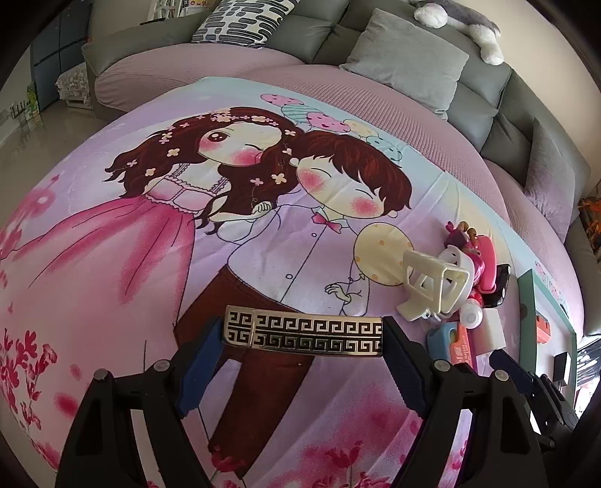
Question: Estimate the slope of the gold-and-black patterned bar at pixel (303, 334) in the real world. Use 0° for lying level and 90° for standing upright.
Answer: 15°

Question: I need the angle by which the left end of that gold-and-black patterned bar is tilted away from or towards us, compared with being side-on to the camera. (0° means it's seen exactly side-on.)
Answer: away from us by 1°

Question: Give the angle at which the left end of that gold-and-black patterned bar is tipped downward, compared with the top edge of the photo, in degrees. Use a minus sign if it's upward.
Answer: -6

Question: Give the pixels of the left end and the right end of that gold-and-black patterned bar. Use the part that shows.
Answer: (224, 323) and (383, 339)

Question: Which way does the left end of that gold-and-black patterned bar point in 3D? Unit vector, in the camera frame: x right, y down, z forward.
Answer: x=-0.99, y=-0.08, z=0.07

